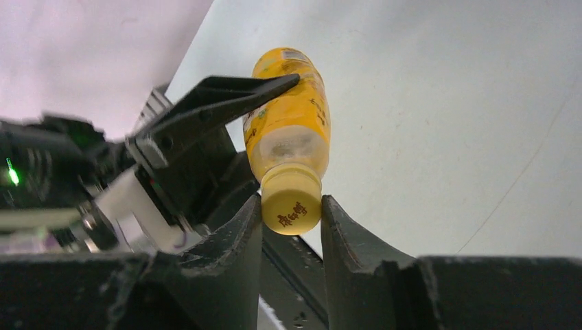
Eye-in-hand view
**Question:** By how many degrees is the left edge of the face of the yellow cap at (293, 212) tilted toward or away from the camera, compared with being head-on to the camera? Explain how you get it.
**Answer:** Normal (right, down, forward): (-0.01, 0.46, -0.89)
Result: 0 degrees

